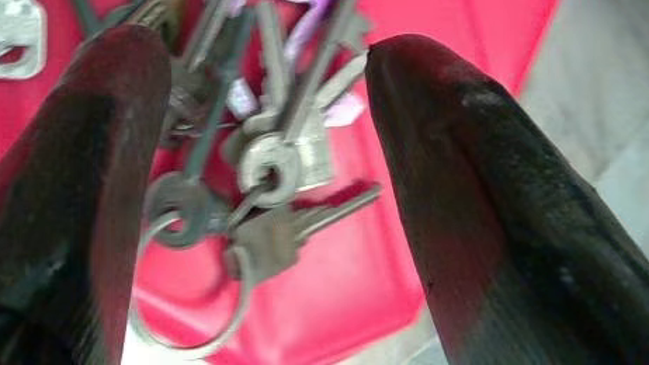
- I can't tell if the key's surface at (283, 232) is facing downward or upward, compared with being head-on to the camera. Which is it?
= down
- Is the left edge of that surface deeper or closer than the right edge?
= closer
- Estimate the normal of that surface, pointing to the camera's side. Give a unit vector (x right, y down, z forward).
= [0.54, 0.24, -0.80]
